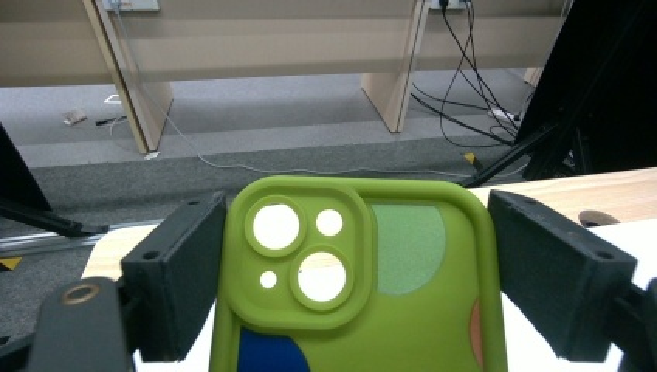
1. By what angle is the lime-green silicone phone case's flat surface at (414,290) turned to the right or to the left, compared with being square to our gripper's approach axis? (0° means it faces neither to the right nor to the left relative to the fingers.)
to the right by 1°
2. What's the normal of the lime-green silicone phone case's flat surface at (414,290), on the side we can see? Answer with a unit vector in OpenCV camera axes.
(0.01, -0.18, -0.98)
